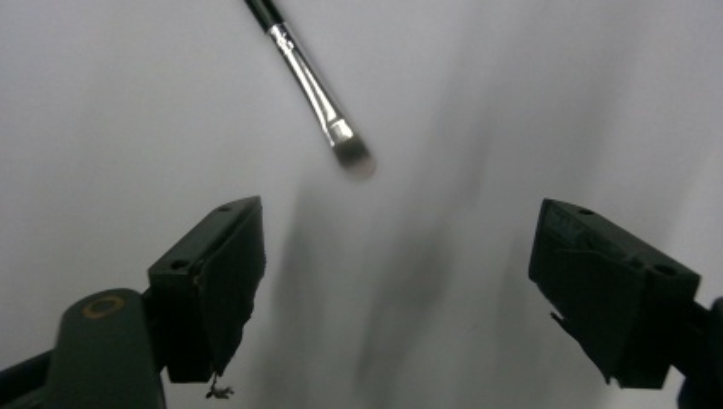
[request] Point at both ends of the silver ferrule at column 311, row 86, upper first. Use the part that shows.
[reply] column 275, row 25 and column 344, row 141
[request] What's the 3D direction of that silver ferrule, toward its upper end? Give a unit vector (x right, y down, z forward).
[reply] (-0.51, -0.85, -0.15)
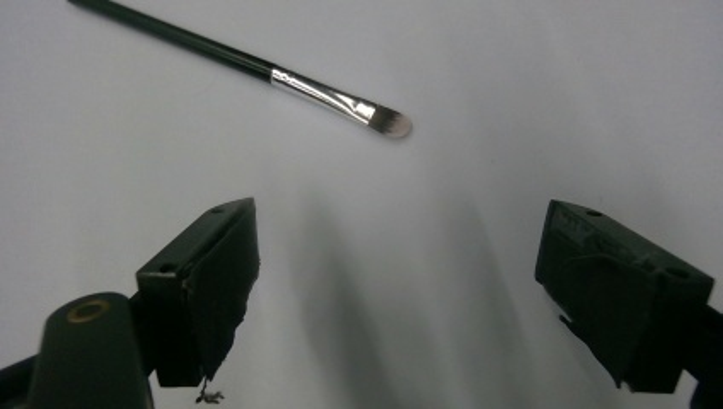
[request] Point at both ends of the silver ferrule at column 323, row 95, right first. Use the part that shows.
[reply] column 372, row 116 and column 271, row 73
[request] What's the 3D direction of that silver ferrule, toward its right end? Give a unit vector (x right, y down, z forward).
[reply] (0.90, 0.41, -0.12)
